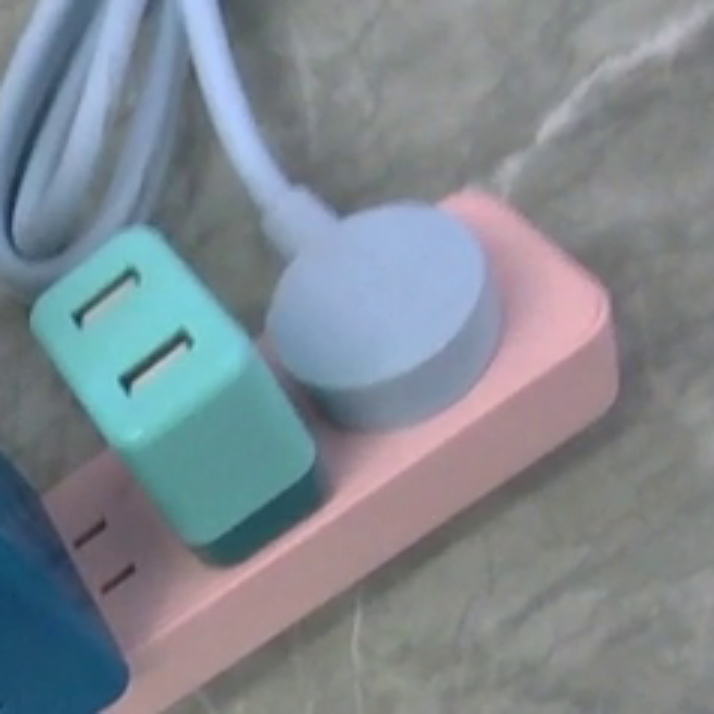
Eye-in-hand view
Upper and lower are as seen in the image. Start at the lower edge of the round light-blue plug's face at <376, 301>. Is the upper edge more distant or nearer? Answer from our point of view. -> More distant.
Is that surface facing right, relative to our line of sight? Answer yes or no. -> No.
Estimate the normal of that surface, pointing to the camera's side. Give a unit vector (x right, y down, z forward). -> (-0.25, -0.53, -0.81)
